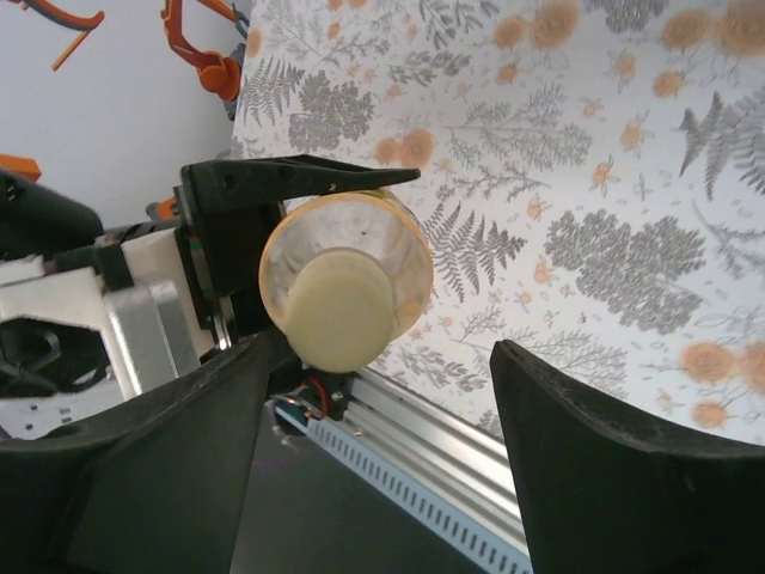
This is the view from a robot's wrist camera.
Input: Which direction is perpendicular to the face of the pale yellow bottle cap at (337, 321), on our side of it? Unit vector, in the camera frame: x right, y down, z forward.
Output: [-0.06, 0.25, -0.97]
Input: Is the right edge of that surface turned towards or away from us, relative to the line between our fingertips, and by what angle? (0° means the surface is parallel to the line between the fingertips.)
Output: Towards by 3°.
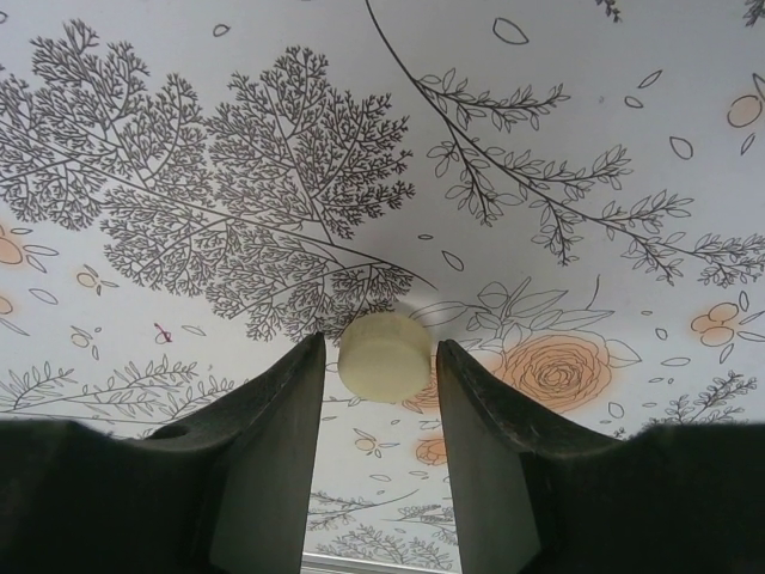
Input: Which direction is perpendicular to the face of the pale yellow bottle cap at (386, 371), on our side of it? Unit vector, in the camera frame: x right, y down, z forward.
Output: [-0.09, 0.53, -0.84]
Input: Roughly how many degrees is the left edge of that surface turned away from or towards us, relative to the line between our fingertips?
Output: Away by 5°.
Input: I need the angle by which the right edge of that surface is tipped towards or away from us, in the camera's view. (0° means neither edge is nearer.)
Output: Towards by 7°.
